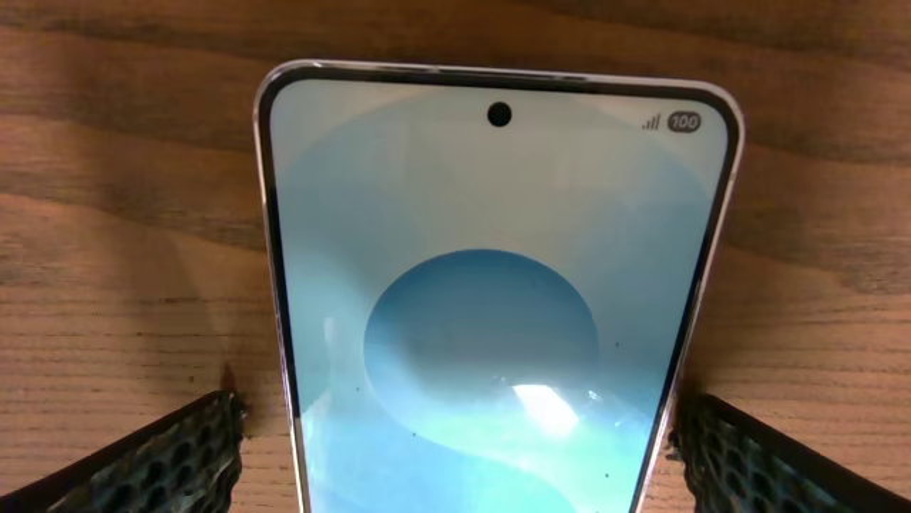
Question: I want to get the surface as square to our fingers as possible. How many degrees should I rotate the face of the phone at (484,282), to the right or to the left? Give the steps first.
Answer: Normal (right, down, forward): [-0.01, 0.37, -0.93]
Fingers: [0.01, -0.44, 0.90]
Result: 0°

